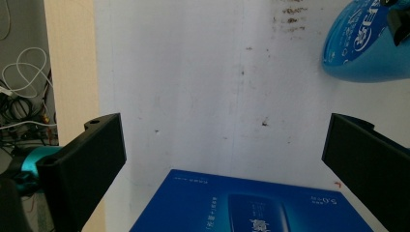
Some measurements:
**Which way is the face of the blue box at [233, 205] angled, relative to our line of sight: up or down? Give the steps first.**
Normal (right, down, forward): x=0.08, y=-0.97, z=-0.21
Result: up

